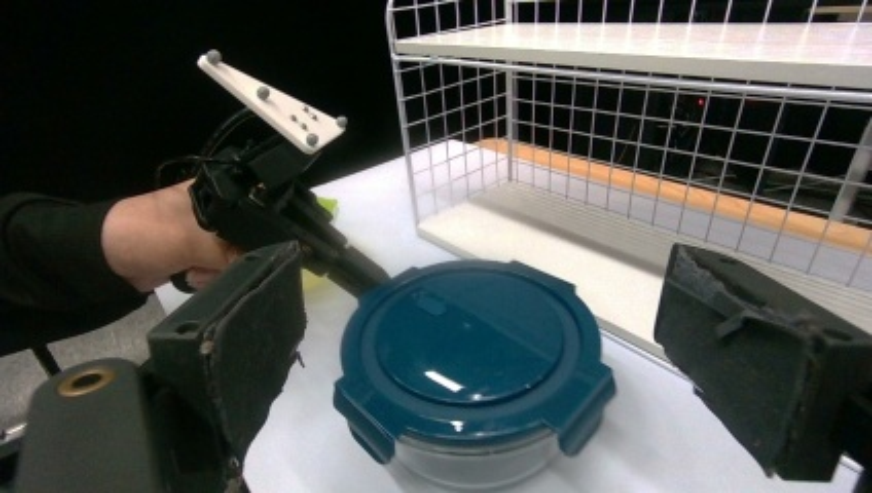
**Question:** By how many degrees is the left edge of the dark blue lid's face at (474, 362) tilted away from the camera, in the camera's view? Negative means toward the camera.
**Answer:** 2

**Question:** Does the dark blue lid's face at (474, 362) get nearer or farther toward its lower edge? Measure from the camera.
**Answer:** Nearer.

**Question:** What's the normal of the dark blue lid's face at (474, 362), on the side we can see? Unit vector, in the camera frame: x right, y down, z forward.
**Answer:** x=-0.07, y=-0.85, z=-0.52

